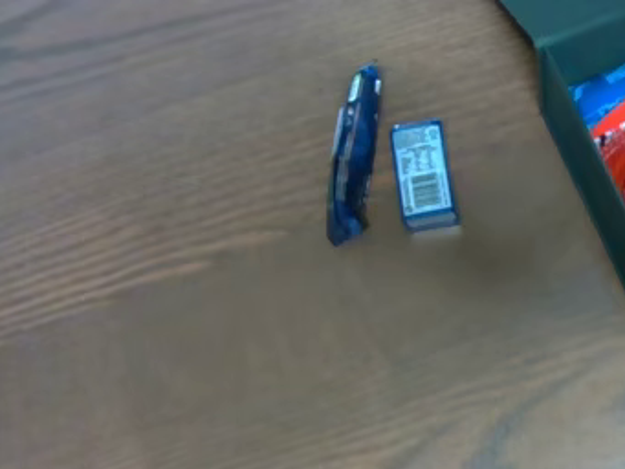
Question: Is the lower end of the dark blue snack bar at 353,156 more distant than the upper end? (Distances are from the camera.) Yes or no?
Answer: no

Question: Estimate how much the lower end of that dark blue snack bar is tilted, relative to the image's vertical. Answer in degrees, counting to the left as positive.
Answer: 8

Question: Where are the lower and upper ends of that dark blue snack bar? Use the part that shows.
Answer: 341,245 and 366,62

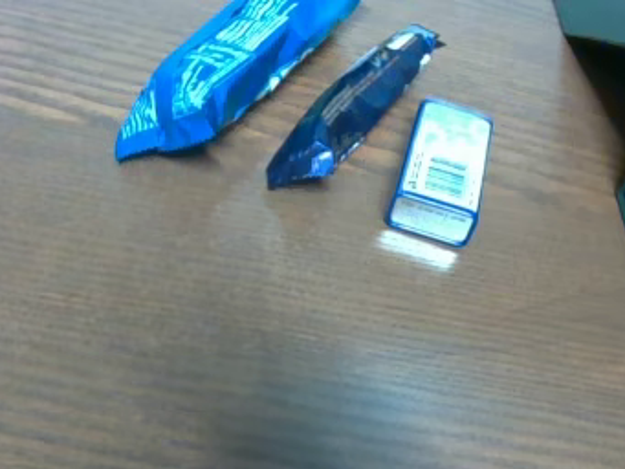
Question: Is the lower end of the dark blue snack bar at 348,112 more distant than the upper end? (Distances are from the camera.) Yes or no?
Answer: no

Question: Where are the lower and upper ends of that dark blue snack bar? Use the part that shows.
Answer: 274,191 and 429,26

